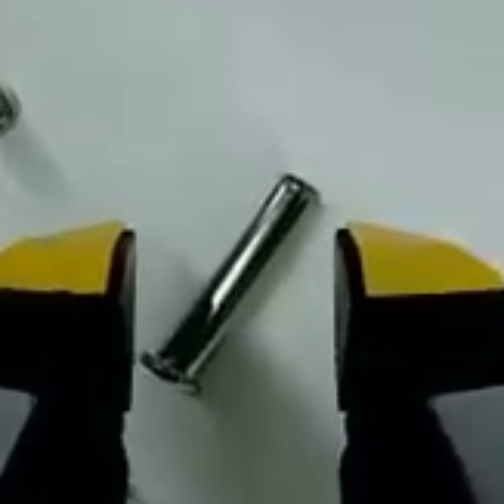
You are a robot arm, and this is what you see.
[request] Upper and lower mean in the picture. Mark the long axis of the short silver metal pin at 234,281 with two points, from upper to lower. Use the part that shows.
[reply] 300,178 and 164,381
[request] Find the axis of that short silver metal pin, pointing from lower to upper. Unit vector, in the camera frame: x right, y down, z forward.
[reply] [0.52, -0.83, 0.19]
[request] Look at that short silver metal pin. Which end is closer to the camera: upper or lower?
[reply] The lower end.
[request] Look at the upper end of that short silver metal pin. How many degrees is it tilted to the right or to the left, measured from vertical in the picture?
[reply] 34 deg to the right.
